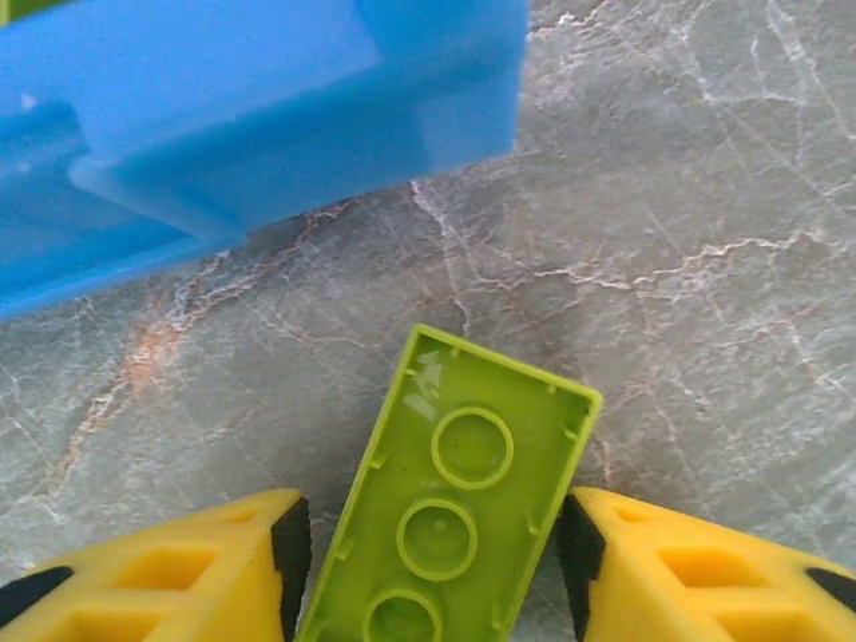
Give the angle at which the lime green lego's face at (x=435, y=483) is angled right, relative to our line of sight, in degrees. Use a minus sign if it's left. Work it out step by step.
Normal (right, down, forward): [-0.13, -0.02, -0.99]
Result: -7

